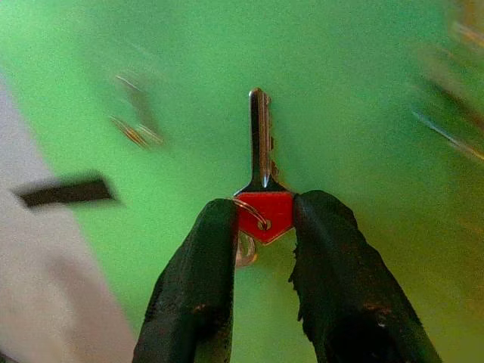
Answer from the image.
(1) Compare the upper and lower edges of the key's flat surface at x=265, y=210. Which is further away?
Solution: lower
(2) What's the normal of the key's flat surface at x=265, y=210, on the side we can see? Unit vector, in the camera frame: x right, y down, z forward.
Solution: x=-0.16, y=0.17, z=-0.97
